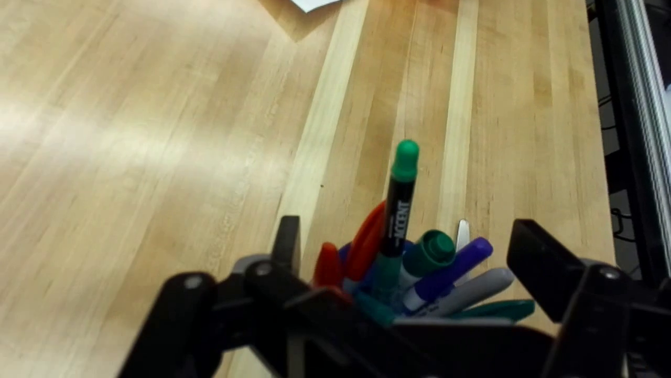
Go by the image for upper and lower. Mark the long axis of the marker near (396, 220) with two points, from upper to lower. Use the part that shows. (410, 140) and (382, 302)
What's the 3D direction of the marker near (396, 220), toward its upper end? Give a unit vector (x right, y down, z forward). x=0.05, y=-0.82, z=-0.57
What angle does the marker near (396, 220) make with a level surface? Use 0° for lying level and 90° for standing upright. 54°
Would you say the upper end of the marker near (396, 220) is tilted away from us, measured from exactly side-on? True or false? false
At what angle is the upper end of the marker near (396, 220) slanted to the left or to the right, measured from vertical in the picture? to the right by 10°
